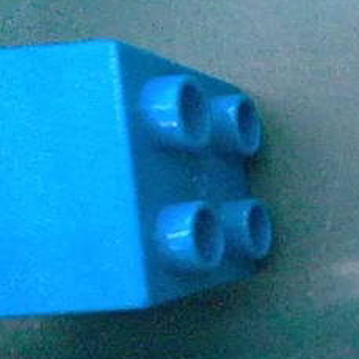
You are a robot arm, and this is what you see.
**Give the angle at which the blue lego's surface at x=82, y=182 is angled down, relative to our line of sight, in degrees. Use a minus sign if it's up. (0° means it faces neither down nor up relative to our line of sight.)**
1

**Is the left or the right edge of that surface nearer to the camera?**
The right edge.

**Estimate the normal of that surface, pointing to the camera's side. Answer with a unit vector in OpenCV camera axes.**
(-0.51, 0.00, -0.86)

